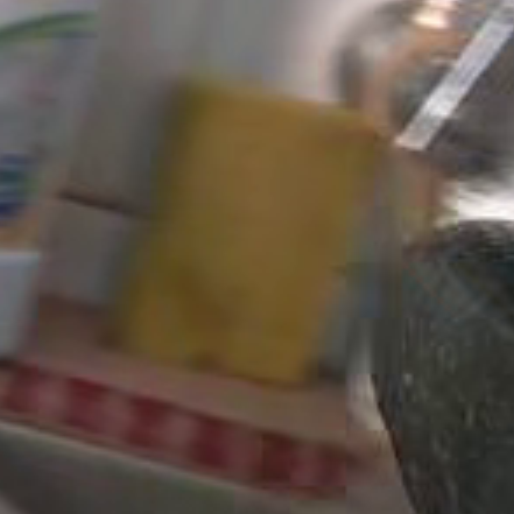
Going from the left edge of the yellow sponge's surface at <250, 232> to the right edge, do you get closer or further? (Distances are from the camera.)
Further
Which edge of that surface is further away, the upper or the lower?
The lower edge
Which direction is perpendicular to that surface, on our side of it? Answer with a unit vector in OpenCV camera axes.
(0.19, 0.29, -0.94)
